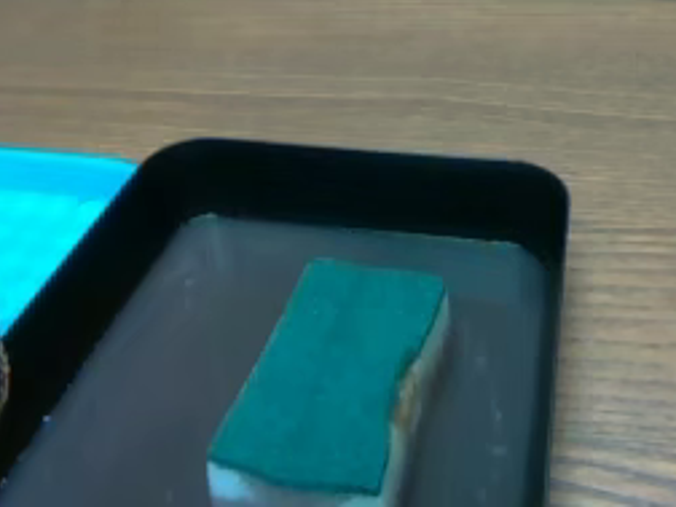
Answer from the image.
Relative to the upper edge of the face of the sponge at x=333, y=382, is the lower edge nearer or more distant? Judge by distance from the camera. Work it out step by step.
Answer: Normal (right, down, forward): (-0.09, -0.77, -0.64)
Result: nearer
